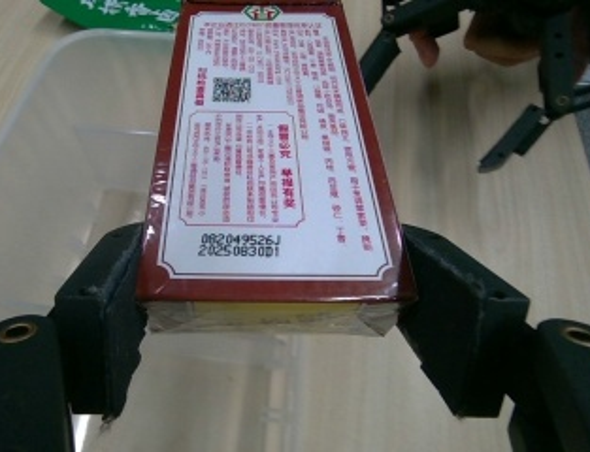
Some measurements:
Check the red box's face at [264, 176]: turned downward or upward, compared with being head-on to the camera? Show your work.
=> Normal (right, down, forward): [0.12, -0.52, -0.84]
Result: upward
